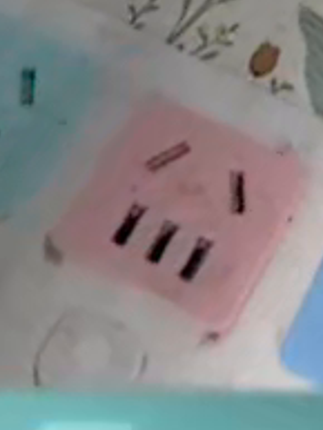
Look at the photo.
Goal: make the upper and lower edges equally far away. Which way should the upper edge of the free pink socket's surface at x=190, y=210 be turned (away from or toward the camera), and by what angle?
Turn it toward the camera by 31°.
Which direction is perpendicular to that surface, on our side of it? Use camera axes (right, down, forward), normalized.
x=0.01, y=-0.51, z=-0.86
